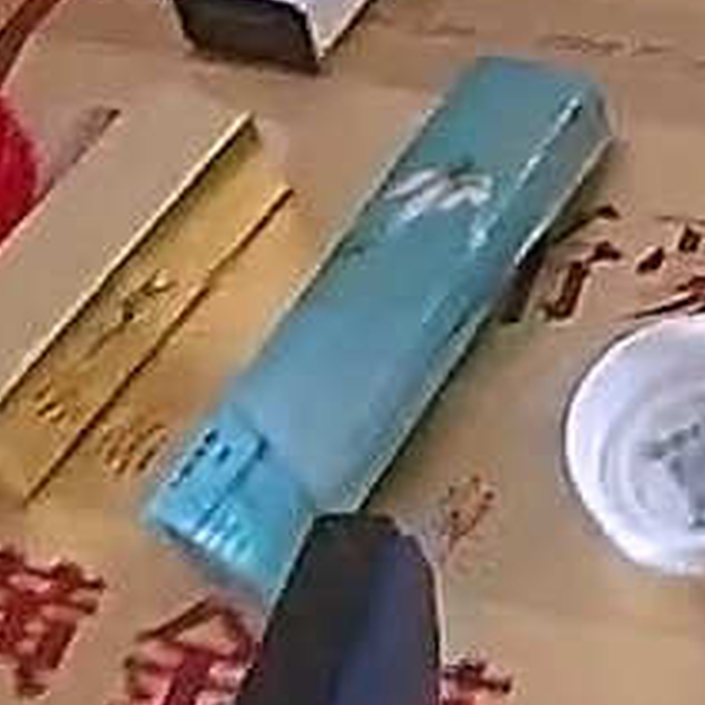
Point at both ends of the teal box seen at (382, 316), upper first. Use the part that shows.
(564, 60) and (203, 573)
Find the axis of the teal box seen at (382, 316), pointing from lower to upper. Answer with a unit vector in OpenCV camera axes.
x=0.55, y=-0.77, z=0.32
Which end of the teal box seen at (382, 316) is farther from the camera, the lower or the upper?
The upper end
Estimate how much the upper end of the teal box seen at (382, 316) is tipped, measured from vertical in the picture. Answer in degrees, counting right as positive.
35
